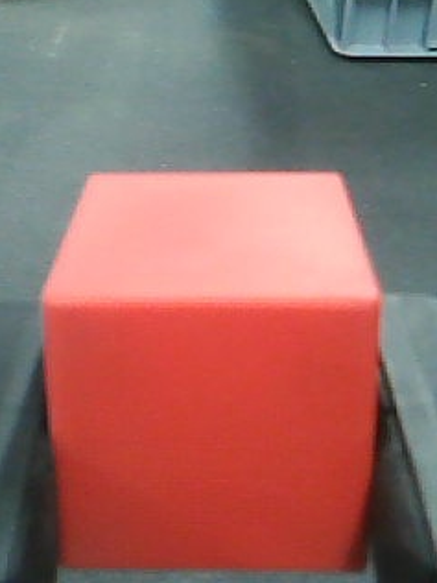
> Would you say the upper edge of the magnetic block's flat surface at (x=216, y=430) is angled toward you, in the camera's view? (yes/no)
Yes.
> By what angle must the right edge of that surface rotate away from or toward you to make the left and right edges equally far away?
Turn it toward me by 2 degrees.
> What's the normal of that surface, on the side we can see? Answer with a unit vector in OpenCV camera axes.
[0.03, 0.57, -0.82]
